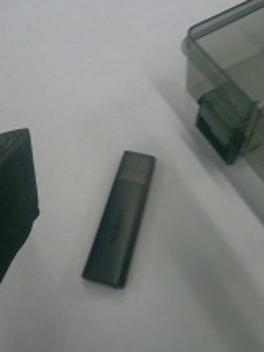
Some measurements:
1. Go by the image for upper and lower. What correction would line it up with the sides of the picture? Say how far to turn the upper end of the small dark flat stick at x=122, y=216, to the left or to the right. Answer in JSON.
{"turn": "left", "degrees": 16}
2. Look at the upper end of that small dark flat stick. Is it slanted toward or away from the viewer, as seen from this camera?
Away.
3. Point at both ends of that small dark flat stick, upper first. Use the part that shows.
x=141, y=152 and x=102, y=284
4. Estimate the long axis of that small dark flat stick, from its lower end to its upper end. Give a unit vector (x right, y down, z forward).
[0.26, -0.89, 0.38]
